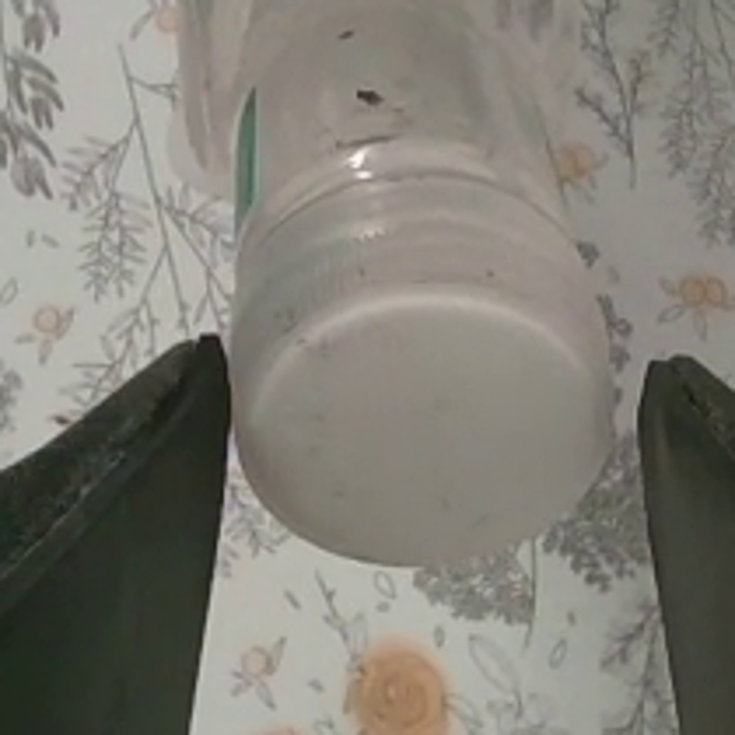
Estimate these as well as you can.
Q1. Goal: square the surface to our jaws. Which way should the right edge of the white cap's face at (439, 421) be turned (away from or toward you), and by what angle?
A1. turn it toward me by 6°

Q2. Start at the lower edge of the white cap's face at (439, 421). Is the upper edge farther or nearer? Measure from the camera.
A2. nearer

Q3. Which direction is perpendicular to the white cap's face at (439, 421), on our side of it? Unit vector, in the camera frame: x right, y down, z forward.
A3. [0.06, 0.62, -0.78]

